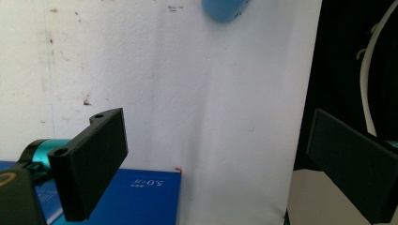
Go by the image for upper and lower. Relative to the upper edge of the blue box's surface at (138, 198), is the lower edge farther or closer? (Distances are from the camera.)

closer

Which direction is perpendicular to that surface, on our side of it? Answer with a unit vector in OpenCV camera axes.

(0.07, -0.98, -0.20)

